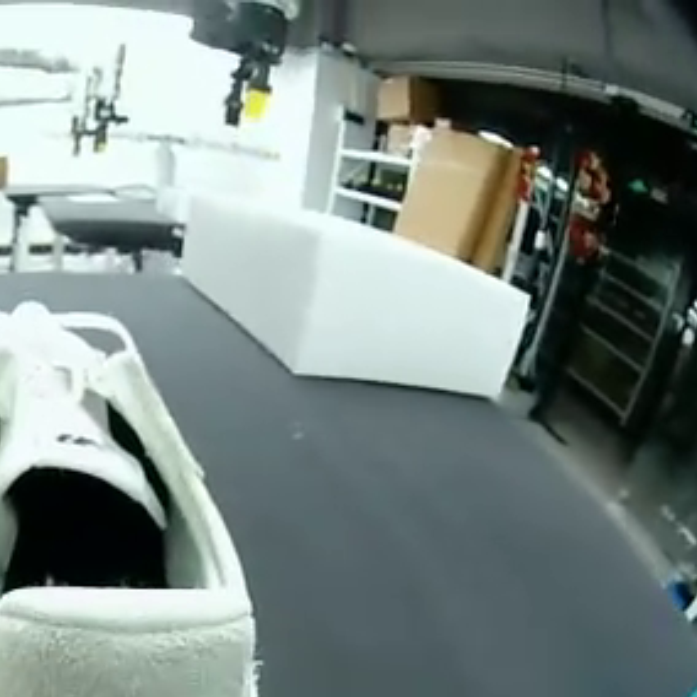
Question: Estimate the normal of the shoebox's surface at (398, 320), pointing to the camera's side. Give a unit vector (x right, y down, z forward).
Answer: x=0.51, y=0.40, z=-0.76

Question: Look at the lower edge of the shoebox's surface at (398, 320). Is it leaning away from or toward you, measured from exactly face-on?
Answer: Away

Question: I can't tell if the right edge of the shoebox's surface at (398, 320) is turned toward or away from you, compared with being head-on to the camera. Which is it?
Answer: Away

